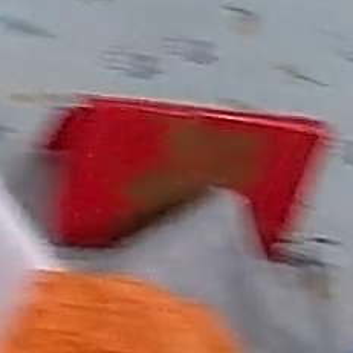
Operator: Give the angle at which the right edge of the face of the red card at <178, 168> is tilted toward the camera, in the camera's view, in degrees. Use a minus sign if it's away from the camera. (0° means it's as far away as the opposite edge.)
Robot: -21
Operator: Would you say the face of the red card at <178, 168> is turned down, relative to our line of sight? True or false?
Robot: true
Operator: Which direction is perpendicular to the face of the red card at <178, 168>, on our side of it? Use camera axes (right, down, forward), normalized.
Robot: x=0.32, y=0.40, z=-0.86
